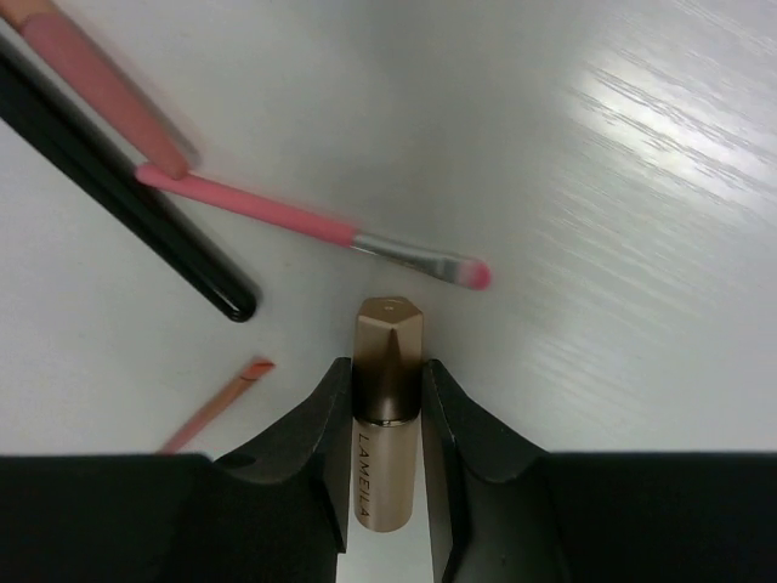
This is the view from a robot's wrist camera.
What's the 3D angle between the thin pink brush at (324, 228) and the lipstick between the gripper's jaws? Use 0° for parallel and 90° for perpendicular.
76 deg

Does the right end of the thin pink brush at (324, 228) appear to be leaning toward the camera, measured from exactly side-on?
Yes

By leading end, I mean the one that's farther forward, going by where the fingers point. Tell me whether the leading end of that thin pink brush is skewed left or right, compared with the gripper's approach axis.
Left

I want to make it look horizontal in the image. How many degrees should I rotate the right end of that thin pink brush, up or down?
Turn it up by 18 deg

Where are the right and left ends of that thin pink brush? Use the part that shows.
(490, 281) and (136, 169)

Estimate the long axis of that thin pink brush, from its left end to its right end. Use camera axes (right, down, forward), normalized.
(0.95, 0.31, -0.07)

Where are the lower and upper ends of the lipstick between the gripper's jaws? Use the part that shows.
(382, 531) and (390, 297)

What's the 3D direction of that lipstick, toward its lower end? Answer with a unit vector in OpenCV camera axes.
(-0.03, 0.94, 0.33)

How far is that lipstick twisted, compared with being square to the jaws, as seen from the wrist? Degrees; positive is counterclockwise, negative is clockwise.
-3

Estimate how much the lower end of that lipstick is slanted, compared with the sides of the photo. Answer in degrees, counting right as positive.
-2

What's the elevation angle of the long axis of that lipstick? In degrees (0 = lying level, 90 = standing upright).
8 deg

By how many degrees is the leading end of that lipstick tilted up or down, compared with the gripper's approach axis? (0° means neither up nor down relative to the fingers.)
Up by 61 deg

